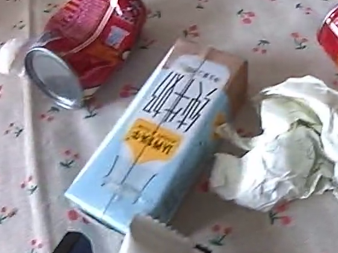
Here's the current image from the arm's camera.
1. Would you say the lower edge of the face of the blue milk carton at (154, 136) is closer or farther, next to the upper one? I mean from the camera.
closer
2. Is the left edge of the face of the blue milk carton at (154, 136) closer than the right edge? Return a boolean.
false
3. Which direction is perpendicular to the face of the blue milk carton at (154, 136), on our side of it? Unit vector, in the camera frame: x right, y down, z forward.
[-0.12, -0.50, -0.86]
